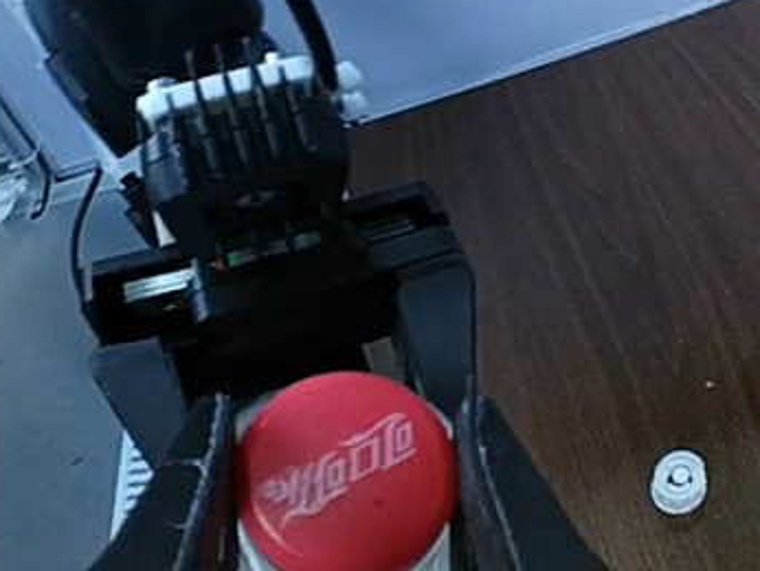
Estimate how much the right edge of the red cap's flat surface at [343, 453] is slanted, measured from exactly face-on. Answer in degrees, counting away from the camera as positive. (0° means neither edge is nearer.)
-6
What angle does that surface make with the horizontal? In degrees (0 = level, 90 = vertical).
22°
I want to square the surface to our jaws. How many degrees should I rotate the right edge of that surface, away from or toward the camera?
turn it 5° away from the camera
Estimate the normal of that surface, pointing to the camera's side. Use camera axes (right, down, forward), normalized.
x=-0.06, y=-0.33, z=-0.94
